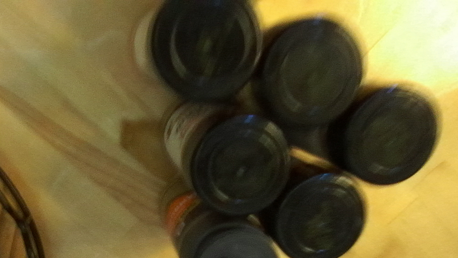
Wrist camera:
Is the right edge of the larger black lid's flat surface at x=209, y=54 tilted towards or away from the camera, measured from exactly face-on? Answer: away
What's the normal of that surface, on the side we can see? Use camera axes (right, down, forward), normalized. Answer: x=0.24, y=0.08, z=-0.97
